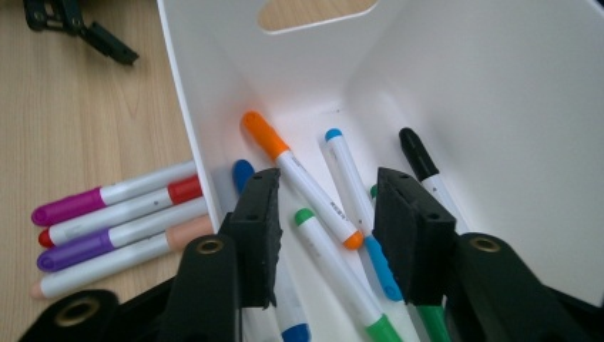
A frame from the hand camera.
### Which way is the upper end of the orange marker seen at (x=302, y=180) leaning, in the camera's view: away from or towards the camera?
Away from the camera

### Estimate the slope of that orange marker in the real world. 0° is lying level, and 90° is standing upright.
6°

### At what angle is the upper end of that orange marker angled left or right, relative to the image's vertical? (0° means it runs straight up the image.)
Left by 40°

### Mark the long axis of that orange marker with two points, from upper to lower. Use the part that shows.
(x=246, y=113) and (x=358, y=247)

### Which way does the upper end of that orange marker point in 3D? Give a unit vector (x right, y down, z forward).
[-0.63, -0.76, 0.15]

